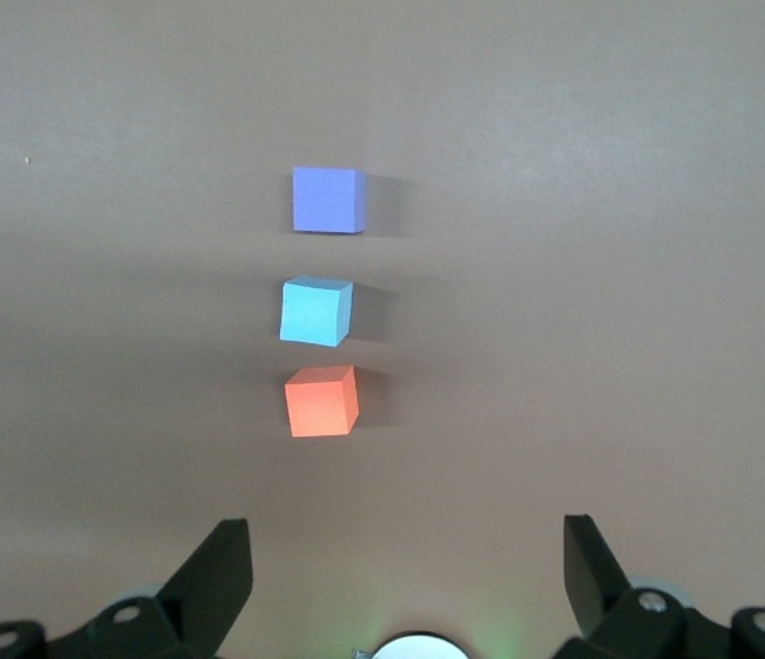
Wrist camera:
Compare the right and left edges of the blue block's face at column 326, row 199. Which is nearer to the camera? Right
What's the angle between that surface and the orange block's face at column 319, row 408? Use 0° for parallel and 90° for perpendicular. 3 deg
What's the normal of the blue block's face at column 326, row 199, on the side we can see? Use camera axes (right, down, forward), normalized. x=-0.13, y=0.24, z=-0.96
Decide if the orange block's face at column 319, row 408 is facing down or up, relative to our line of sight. Down
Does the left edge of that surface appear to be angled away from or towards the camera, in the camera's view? Away
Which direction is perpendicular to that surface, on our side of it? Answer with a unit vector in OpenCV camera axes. x=-0.14, y=0.19, z=-0.97
